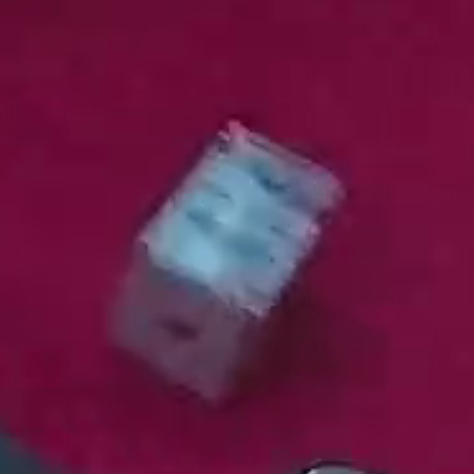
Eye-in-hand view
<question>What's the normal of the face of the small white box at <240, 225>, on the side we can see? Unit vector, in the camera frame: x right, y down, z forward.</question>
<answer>x=0.25, y=-0.67, z=-0.70</answer>
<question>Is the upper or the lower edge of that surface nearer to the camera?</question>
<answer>the lower edge</answer>
